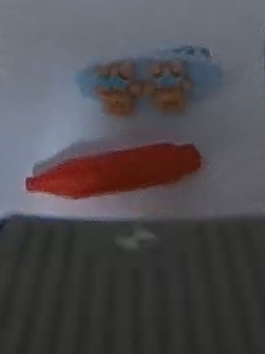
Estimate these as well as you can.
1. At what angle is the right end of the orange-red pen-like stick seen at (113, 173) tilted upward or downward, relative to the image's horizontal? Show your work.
Ends: right (201, 158); left (25, 184)
Result: 8° upward
